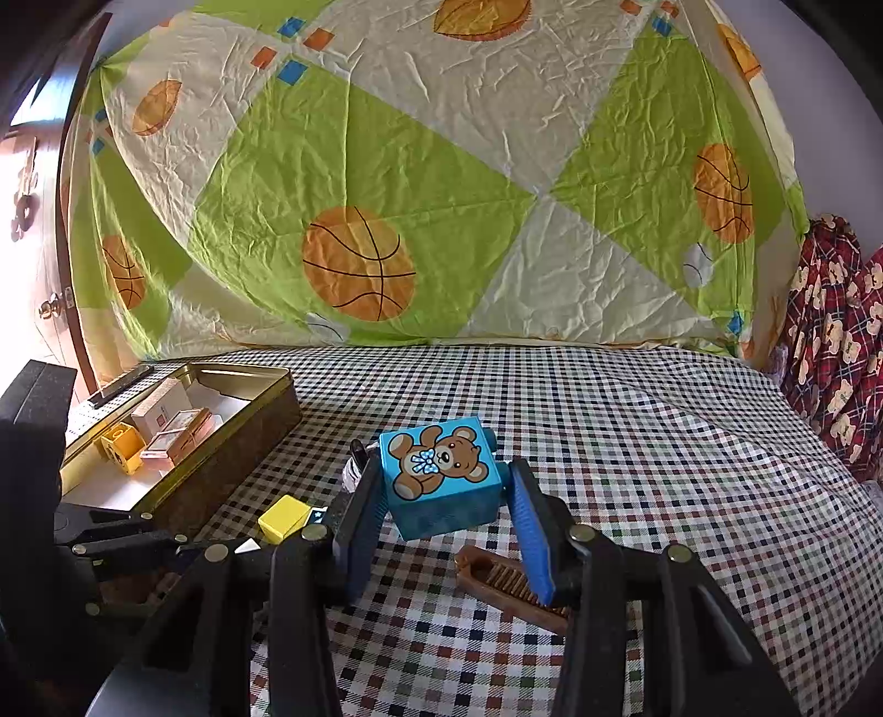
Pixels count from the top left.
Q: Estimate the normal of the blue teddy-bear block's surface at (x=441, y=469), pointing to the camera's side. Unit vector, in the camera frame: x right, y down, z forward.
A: (-0.06, -0.79, -0.61)
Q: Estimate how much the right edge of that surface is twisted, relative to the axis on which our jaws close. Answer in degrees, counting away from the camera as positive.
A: -3
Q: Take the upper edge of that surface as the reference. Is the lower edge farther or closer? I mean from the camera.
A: Closer
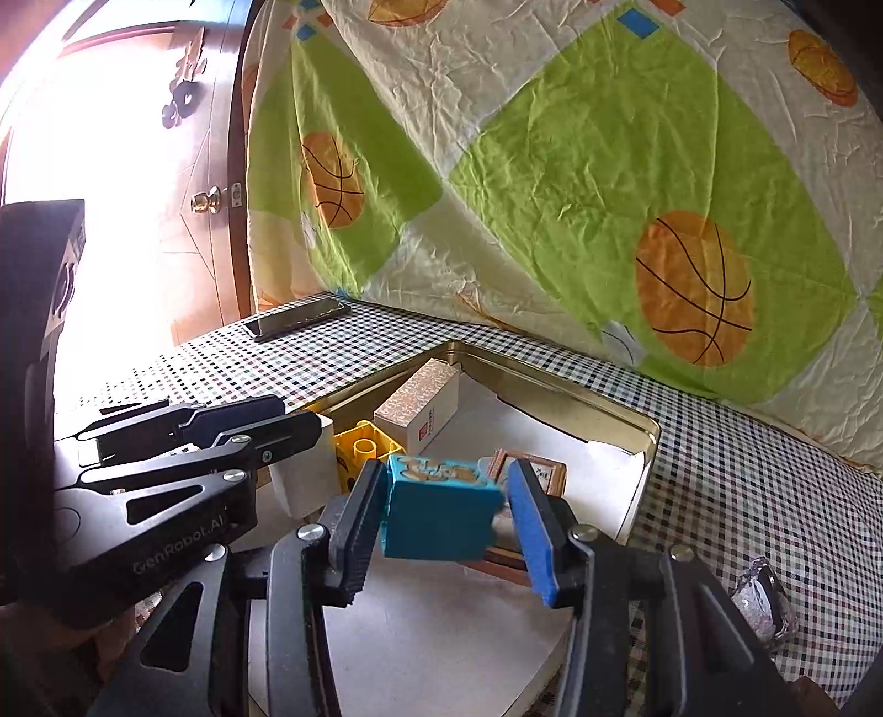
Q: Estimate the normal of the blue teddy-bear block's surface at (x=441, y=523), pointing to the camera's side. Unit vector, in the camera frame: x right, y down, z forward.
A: (0.13, 0.17, -0.98)
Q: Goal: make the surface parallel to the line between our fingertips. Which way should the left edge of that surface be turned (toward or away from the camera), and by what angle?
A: Turn it 8 degrees away from the camera
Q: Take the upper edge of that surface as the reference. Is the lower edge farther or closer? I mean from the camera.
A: Farther
